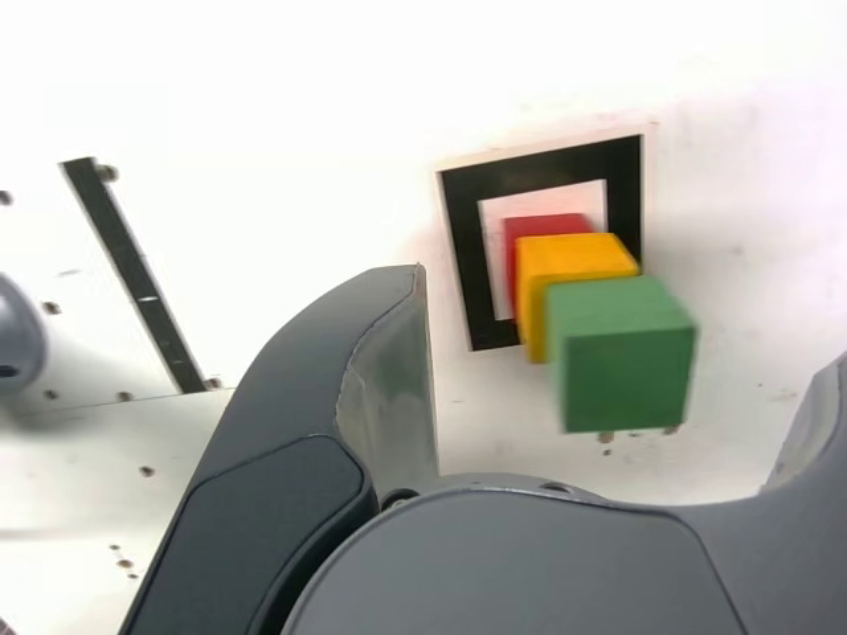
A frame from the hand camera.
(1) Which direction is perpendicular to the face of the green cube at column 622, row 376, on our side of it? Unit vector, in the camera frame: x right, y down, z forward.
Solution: (-0.04, 0.47, -0.88)
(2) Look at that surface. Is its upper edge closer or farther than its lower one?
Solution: closer
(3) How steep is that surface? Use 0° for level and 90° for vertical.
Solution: 1°
